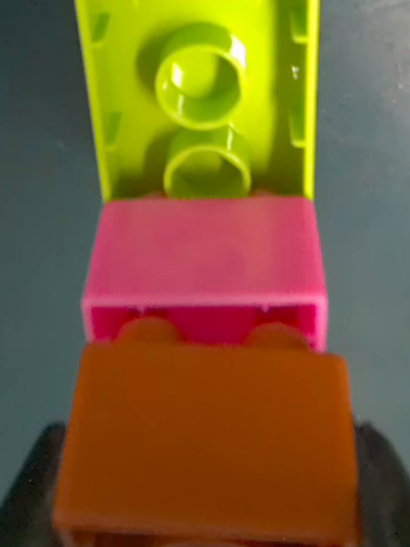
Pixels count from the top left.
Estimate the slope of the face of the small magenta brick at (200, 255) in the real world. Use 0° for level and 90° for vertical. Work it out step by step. Normal (right, down, forward): (-0.03, -0.59, -0.81)
Up: (-0.03, 0.70, -0.71)
Result: 81°.
